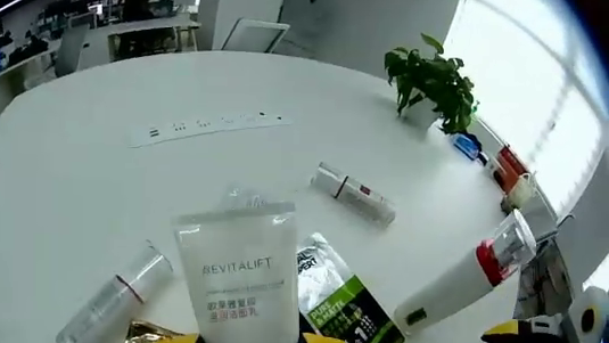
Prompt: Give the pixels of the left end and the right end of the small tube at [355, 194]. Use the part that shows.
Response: [315, 173] and [394, 217]

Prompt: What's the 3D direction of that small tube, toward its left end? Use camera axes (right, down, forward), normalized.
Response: x=-0.88, y=-0.43, z=0.18

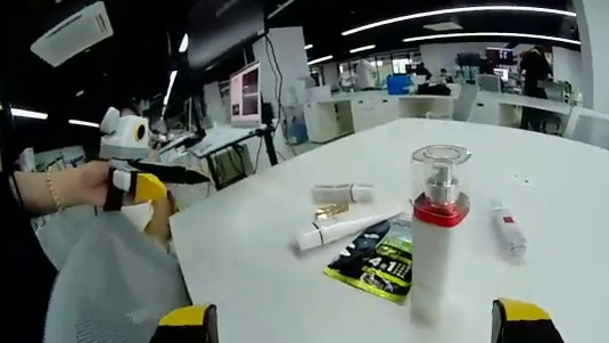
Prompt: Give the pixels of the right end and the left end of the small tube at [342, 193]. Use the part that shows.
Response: [372, 192] and [312, 194]

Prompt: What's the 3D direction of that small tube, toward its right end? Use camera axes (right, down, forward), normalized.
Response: x=0.90, y=-0.07, z=-0.43

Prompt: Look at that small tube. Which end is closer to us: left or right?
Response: the right end

